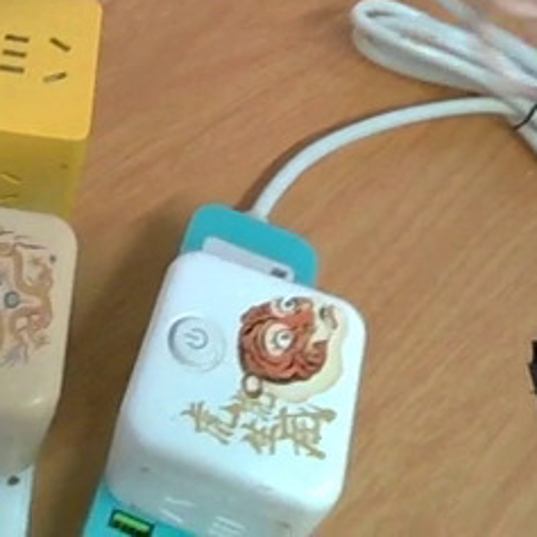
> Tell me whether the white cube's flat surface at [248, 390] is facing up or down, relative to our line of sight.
up
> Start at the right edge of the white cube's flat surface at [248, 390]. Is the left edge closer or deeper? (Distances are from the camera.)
closer
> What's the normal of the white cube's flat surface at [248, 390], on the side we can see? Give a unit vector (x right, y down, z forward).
x=0.21, y=-0.45, z=-0.87
